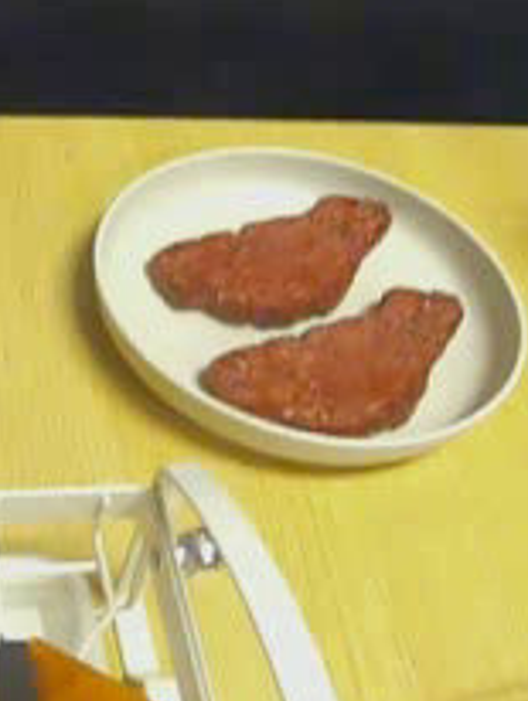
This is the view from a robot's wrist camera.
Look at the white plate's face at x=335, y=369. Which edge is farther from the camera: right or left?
right

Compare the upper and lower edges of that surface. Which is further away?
upper

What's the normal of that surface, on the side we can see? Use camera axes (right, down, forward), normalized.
(0.26, -0.66, -0.71)

